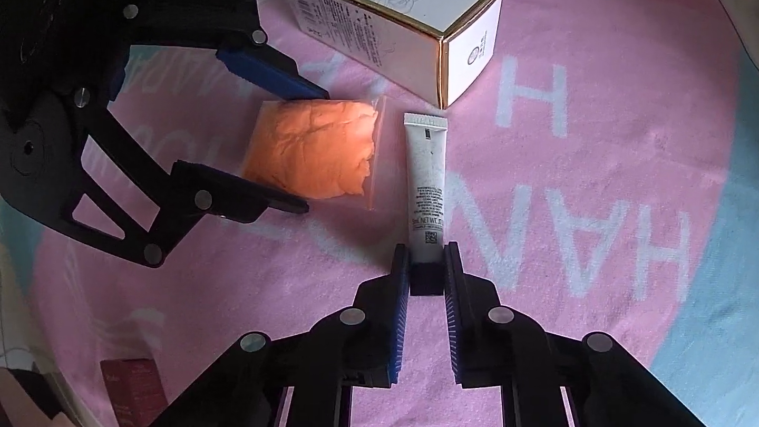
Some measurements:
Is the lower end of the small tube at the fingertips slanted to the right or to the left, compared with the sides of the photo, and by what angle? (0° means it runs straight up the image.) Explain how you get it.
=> Ends: lower (428, 295); upper (426, 113)
Result: 0°
